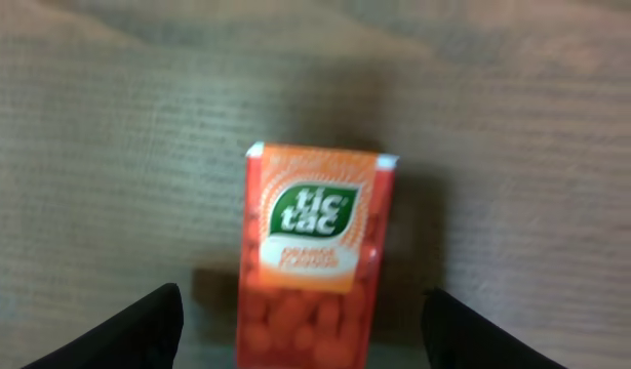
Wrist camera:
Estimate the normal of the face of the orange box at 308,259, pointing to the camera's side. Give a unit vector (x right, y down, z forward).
x=0.02, y=0.12, z=-0.99
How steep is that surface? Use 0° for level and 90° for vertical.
1°
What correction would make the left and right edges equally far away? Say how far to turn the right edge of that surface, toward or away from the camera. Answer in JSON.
{"turn": "none", "degrees": 0}
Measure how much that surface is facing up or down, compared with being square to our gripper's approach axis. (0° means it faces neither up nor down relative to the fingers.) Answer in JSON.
{"direction": "up", "degrees": 20}
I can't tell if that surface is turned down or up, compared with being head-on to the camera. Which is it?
down
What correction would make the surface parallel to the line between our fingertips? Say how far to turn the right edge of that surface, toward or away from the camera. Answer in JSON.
{"turn": "toward", "degrees": 2}
